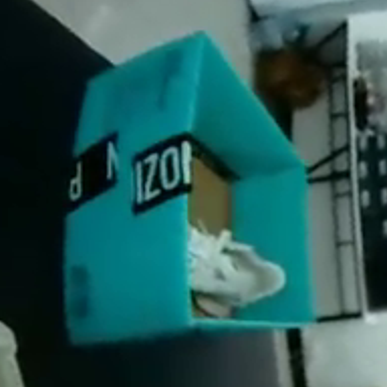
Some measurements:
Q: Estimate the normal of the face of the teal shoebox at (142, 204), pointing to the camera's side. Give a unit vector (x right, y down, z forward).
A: [-0.52, -0.27, -0.81]
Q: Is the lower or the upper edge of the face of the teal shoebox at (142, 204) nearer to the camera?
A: the lower edge
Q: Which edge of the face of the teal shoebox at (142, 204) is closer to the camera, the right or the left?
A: the right edge
